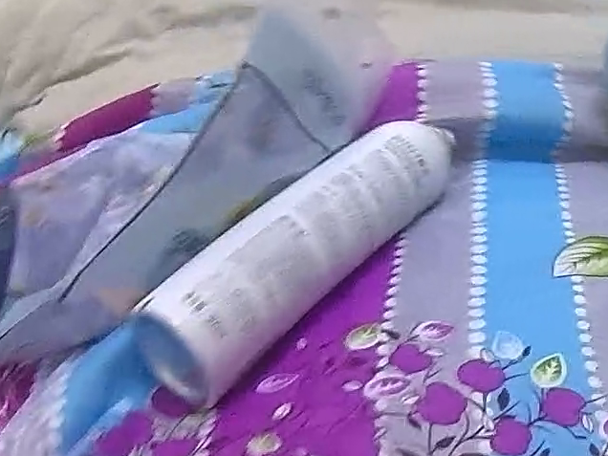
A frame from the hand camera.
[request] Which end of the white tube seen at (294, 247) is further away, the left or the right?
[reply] right
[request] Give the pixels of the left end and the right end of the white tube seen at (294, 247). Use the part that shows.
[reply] (155, 377) and (446, 132)
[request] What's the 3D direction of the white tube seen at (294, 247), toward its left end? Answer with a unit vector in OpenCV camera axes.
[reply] [-0.64, 0.50, -0.58]
